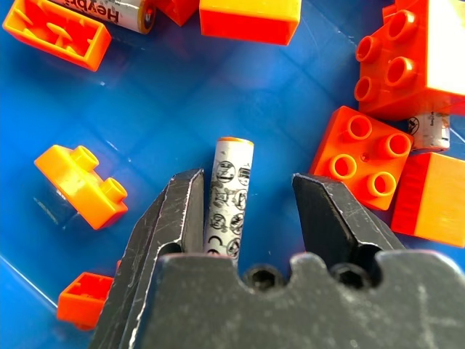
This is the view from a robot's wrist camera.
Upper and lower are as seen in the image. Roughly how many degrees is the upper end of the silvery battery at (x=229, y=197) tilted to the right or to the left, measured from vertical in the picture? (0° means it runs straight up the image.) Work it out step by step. Ends: upper (x=237, y=138); lower (x=220, y=259)
Result: right by 8 deg
